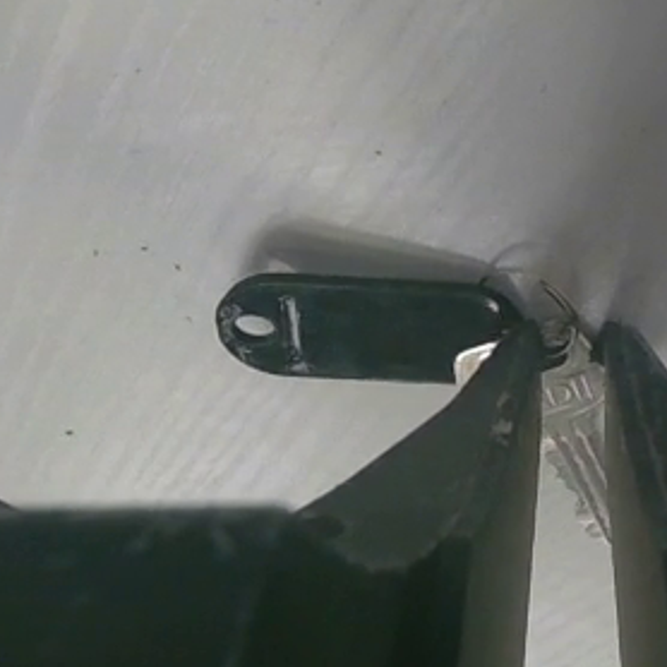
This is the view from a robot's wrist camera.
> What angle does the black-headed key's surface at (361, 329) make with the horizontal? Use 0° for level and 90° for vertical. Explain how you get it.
Normal (right, down, forward): [-0.25, 0.60, -0.76]
Up: [-0.28, 0.65, -0.70]
Result: 5°.
